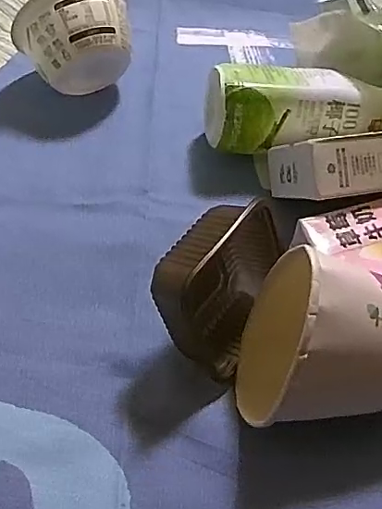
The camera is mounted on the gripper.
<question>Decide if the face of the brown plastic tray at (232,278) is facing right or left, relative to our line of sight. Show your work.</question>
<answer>Normal (right, down, forward): (0.72, 0.24, -0.65)
Result: Right.</answer>
